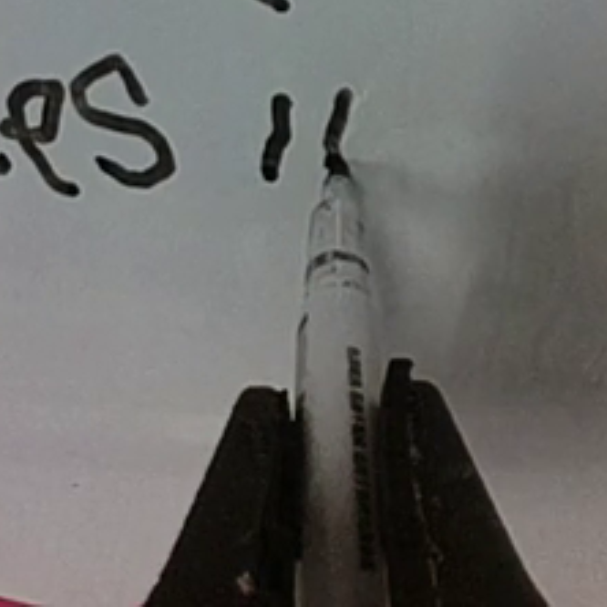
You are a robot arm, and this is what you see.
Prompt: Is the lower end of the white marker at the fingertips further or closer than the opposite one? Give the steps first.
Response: Ends: lower (341, 606); upper (335, 154)
Axis, upper to lower (right, down, forward): (-0.03, 0.55, -0.83)
Result: Closer.

